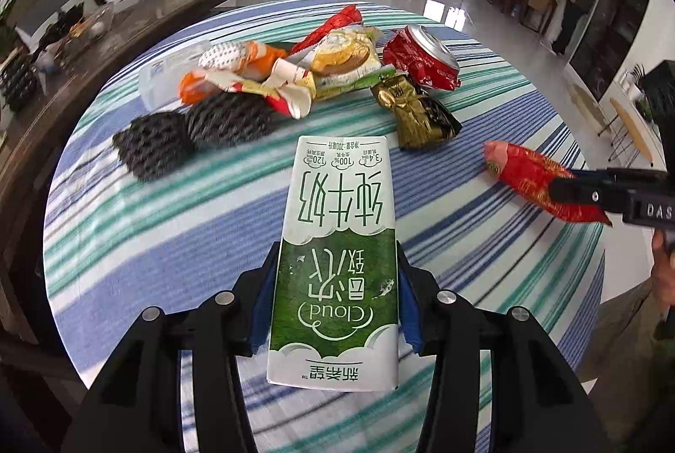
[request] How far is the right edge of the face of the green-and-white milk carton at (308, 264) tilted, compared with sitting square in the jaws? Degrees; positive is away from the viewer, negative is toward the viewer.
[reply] -2
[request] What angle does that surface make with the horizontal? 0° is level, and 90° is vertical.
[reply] 6°
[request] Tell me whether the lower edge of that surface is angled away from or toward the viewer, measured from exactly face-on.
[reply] toward the viewer
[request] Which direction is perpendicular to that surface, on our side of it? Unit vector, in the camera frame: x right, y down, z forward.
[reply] x=-0.03, y=-0.42, z=-0.91
